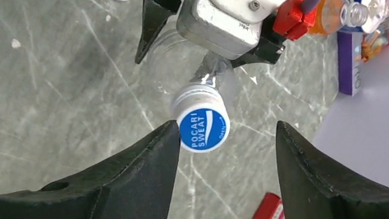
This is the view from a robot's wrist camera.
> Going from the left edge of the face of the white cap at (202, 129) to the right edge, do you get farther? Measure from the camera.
yep
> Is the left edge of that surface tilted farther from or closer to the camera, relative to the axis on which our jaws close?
closer to the camera
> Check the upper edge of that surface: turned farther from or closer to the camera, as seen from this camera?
closer to the camera
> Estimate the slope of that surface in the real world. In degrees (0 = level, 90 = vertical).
25 degrees
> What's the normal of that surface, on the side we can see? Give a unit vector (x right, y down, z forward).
(0.16, 0.40, -0.90)
